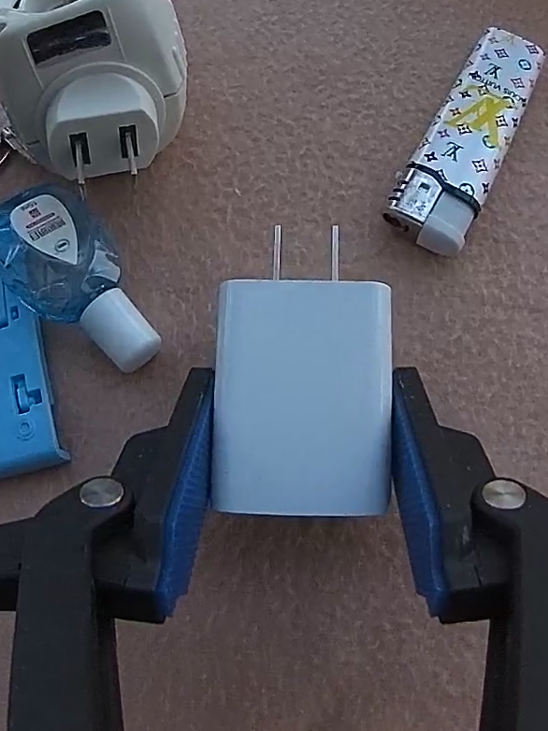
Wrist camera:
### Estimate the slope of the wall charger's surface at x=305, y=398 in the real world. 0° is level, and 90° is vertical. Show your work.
Normal (right, down, forward): [-0.02, -0.23, -0.97]
Up: [-0.06, -0.24, -0.97]
Result: 2°

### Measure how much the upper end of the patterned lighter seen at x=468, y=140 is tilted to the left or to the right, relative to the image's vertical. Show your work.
Ends: upper x=515, y=34; lower x=417, y=246
Result: 25° right

